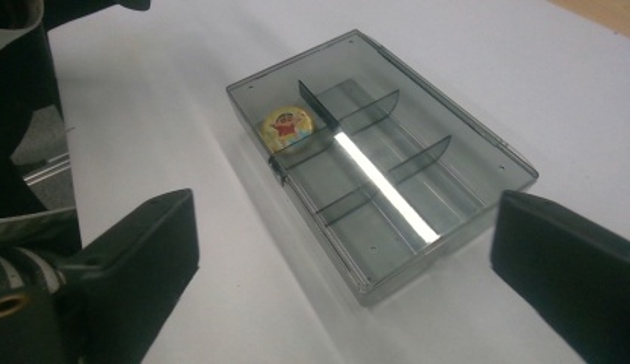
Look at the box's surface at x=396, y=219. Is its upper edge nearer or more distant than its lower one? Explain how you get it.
Normal (right, down, forward): [-0.07, -0.55, -0.84]
Result: more distant
